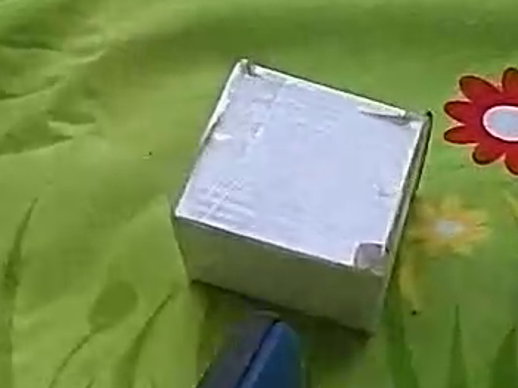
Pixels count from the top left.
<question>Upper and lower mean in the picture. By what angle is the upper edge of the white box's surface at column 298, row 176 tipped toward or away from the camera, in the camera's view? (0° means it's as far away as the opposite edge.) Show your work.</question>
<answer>Normal (right, down, forward): x=-0.08, y=-0.46, z=-0.89
Result: 28° away from the camera</answer>
